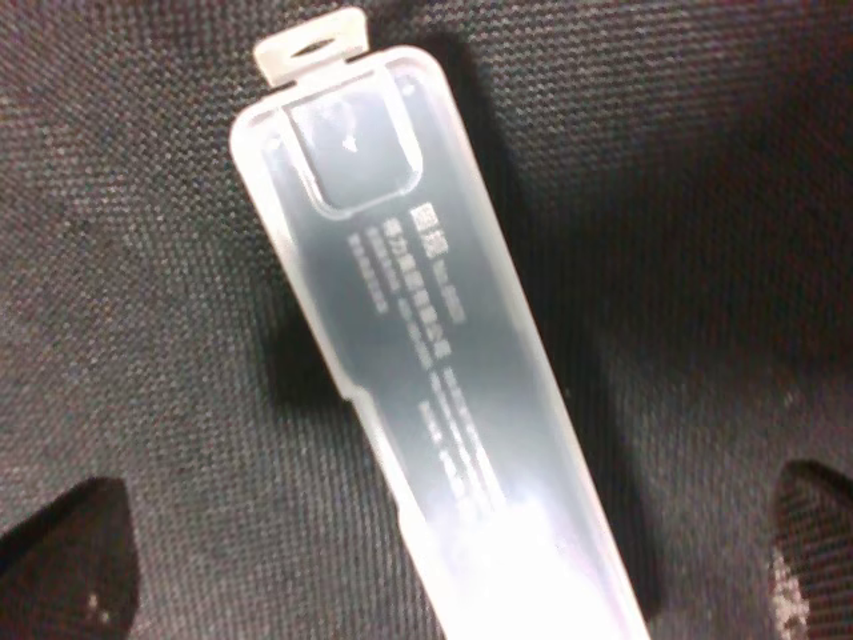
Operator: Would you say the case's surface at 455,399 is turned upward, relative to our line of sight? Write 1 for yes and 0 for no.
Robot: 0
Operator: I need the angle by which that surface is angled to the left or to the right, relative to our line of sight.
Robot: 6° right
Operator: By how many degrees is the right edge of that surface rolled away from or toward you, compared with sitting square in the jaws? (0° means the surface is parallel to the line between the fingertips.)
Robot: 4° away
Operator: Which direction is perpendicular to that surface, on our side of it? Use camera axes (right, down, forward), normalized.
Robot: [0.07, 0.33, -0.94]
